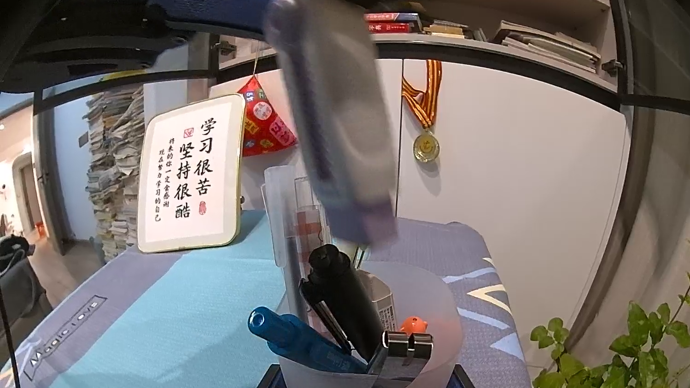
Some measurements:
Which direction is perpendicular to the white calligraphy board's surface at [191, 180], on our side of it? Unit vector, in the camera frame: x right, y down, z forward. x=0.01, y=-0.19, z=-0.98
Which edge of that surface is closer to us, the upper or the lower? The lower edge.
